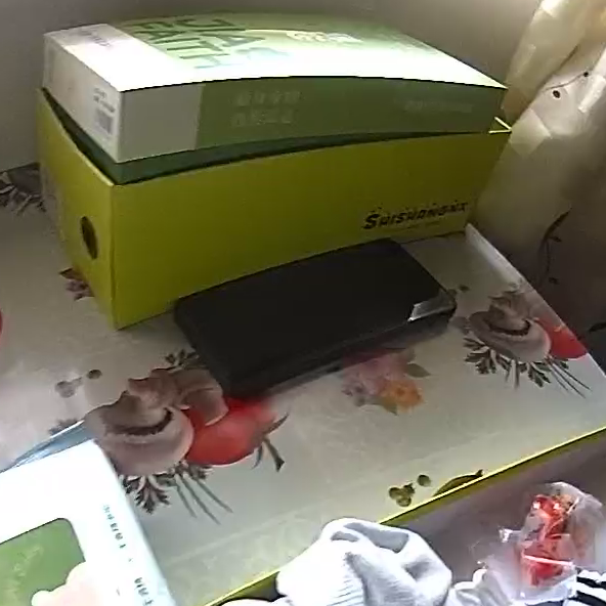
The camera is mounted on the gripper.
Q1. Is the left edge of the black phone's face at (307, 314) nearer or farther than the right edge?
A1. Nearer

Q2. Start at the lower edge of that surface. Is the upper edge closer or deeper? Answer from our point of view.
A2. Deeper

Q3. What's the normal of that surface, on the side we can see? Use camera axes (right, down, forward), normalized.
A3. (0.17, -0.70, -0.69)

